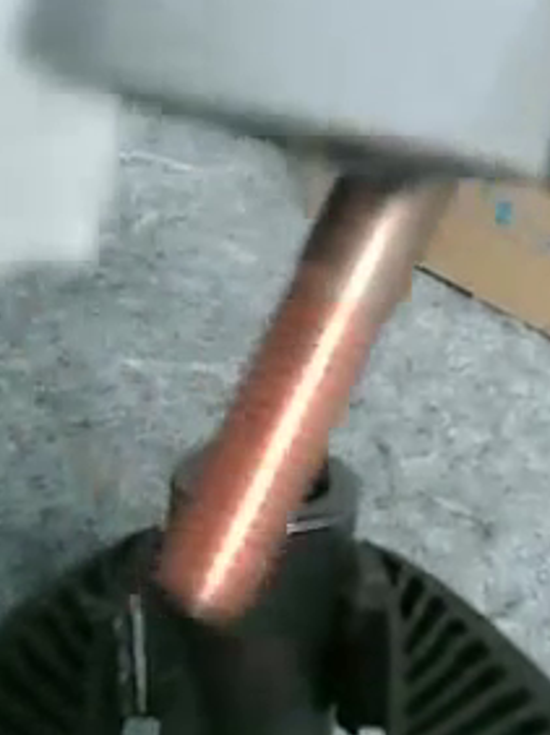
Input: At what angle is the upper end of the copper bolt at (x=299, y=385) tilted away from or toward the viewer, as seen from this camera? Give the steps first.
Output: Ends: upper (x=406, y=160); lower (x=192, y=613)
Axis, lower to upper (right, down, forward): (0.43, -0.90, 0.04)
Result: 2° away from the viewer
